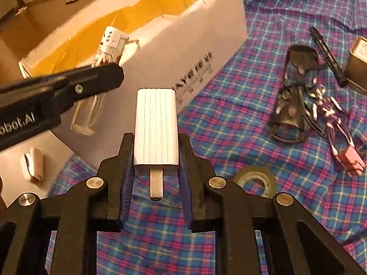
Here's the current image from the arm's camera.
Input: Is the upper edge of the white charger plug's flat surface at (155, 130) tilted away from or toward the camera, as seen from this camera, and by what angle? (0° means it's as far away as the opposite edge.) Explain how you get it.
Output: Normal (right, down, forward): (0.08, -0.39, -0.92)
Result: 24 degrees away
